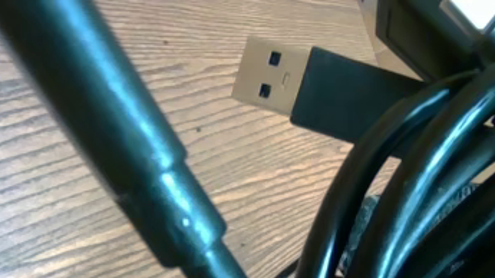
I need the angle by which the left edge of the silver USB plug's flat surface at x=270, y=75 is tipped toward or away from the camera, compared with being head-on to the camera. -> Away from the camera by 15 degrees.
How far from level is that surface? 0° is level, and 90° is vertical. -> 69 degrees.
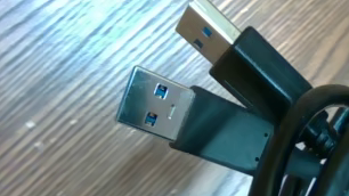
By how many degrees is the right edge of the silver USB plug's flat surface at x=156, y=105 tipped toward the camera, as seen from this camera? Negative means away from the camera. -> -2
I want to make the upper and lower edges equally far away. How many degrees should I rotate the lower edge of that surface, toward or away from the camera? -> Turn it toward the camera by 8 degrees.
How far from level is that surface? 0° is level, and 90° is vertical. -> 8 degrees.
